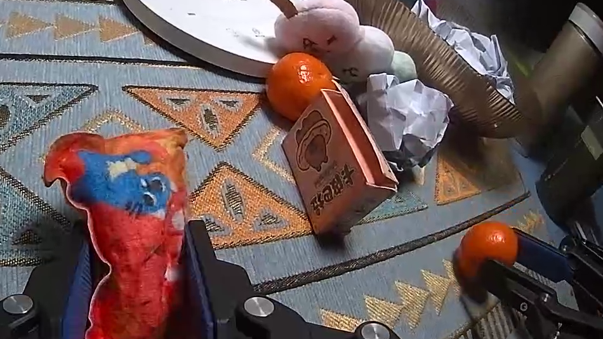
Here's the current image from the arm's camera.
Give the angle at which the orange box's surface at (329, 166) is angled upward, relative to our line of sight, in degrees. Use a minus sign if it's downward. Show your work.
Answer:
Normal (right, down, forward): (-0.75, -0.05, -0.66)
Result: 4
